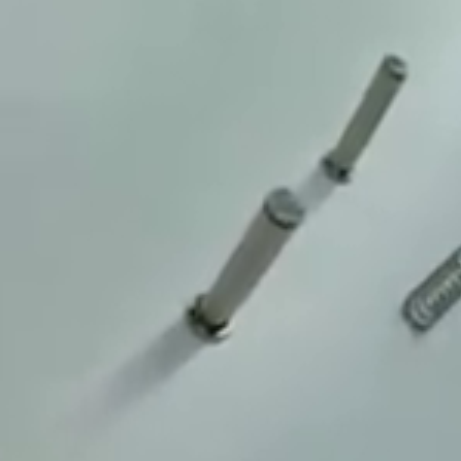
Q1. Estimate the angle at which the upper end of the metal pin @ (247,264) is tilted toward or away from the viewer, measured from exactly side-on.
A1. toward the viewer by 47 degrees

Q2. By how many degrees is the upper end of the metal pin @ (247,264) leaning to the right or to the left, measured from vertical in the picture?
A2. to the right by 34 degrees

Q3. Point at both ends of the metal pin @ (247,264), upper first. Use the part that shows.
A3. (293,193) and (198,333)

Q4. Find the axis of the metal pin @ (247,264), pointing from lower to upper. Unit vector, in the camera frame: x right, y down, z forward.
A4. x=0.37, y=-0.61, z=-0.70

